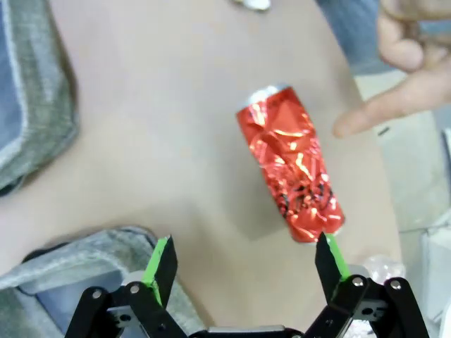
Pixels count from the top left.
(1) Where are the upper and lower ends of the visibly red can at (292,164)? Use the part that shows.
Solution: (260,89) and (320,240)
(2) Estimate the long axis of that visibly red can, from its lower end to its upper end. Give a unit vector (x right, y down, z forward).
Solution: (-0.40, -0.91, -0.09)
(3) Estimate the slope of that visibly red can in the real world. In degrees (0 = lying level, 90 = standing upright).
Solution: 0 deg
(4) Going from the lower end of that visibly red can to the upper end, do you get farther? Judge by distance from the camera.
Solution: no
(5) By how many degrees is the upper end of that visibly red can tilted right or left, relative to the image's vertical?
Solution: left by 22 deg
